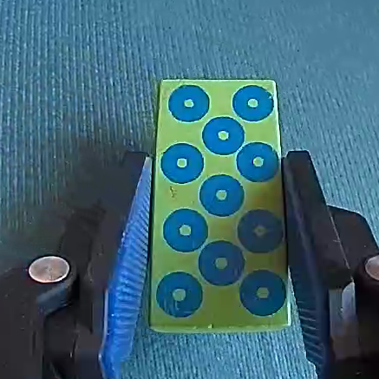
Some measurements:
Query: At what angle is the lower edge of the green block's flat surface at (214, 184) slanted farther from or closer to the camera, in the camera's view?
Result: closer by 18 degrees
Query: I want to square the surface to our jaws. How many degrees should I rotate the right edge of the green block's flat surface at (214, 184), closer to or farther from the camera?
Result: turn it closer to the camera by 2 degrees
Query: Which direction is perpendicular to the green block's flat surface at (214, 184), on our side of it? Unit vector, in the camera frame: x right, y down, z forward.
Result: [-0.02, -0.29, -0.96]
